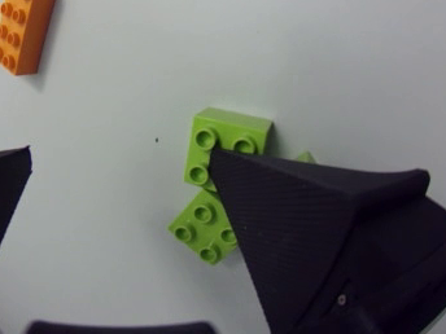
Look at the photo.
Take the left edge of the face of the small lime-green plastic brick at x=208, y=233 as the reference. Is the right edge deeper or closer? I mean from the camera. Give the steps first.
Normal (right, down, forward): x=-0.28, y=0.32, z=-0.91
Result: closer
